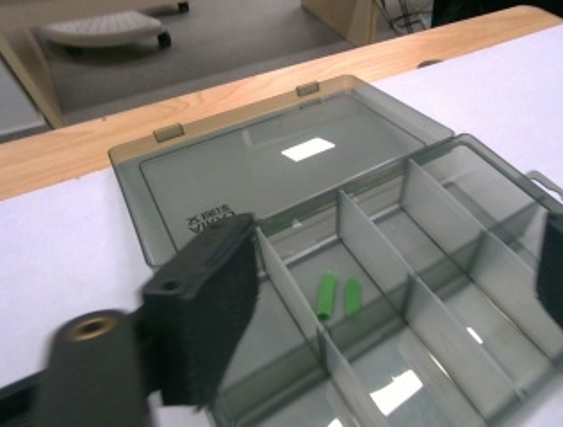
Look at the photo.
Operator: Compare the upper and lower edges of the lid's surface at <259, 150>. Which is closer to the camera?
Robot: the lower edge
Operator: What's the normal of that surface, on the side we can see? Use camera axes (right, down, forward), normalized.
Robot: [-0.10, -0.65, -0.75]
